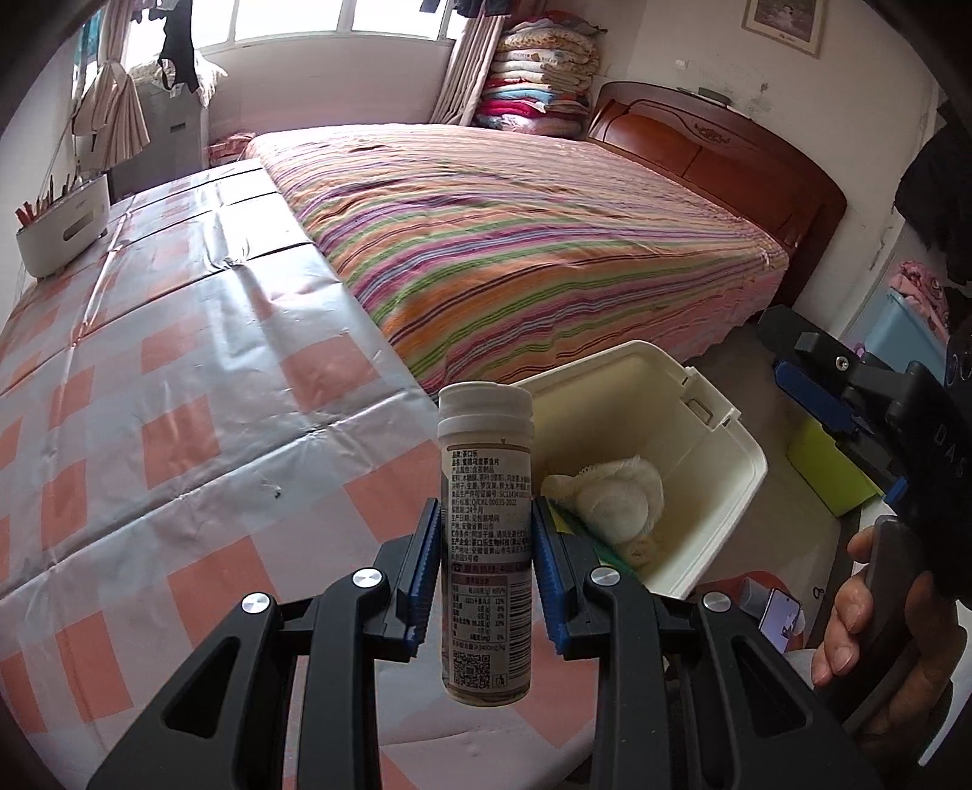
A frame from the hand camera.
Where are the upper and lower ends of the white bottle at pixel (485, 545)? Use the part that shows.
(483, 381) and (488, 707)

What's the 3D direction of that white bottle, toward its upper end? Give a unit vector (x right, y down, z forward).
x=-0.02, y=-0.91, z=0.41

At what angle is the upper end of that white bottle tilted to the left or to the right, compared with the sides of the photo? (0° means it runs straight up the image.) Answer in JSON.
{"direction": "left", "degrees": 1}

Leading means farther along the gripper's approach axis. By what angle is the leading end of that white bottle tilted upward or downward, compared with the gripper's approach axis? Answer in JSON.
{"direction": "up", "degrees": 53}

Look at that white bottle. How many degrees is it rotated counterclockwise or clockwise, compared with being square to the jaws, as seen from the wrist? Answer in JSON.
{"direction": "CCW", "degrees": 1}

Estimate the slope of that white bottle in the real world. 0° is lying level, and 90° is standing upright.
19°

